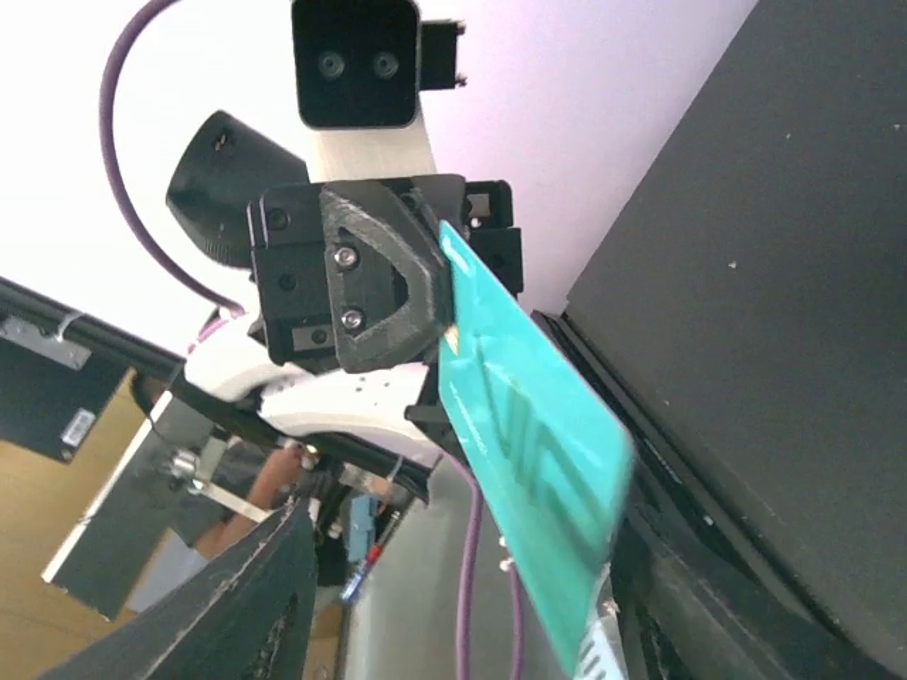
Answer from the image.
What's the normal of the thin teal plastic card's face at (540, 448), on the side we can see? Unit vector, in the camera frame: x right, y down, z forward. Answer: [-0.94, 0.14, -0.30]
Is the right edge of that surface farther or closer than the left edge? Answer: Closer.
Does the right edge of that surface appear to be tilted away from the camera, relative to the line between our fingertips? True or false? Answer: False.
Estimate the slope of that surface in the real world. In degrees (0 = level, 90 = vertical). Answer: 35°.
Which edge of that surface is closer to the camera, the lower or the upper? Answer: Upper.
